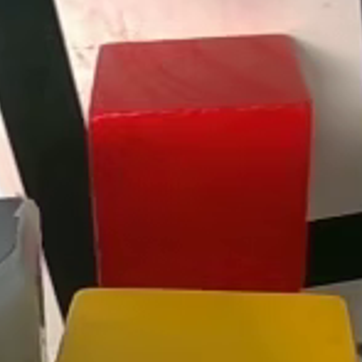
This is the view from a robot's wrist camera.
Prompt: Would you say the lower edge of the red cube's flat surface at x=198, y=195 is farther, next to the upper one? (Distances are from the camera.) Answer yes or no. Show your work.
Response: Normal (right, down, forward): (0.02, 0.42, -0.91)
Result: yes

